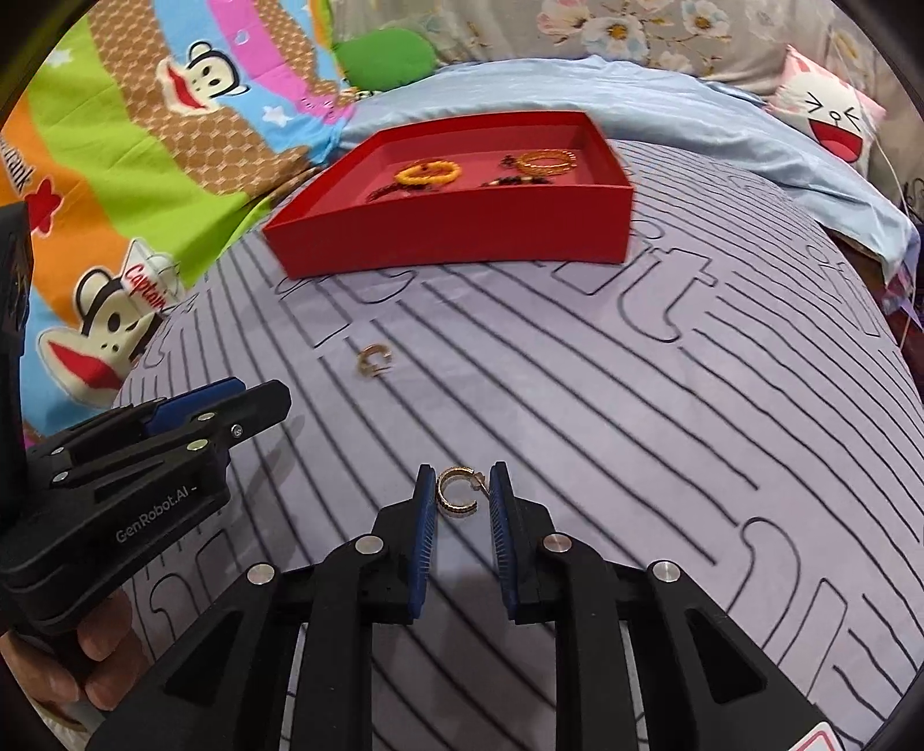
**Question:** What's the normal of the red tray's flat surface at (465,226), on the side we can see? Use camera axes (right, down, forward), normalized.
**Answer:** [-0.17, 0.82, -0.54]

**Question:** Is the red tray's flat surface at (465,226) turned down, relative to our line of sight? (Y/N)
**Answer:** Y

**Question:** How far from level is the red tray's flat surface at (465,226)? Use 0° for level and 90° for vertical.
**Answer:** 88°

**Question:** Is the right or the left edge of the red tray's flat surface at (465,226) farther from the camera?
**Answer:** the left edge

